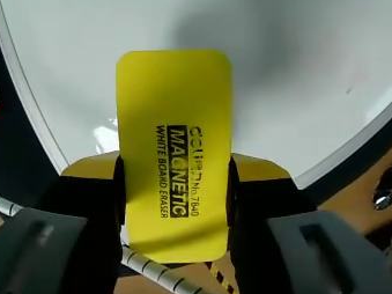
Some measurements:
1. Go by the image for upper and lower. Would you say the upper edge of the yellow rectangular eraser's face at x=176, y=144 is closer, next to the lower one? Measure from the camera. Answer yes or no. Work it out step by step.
Normal (right, down, forward): [0.11, 0.26, -0.96]
Result: Yes
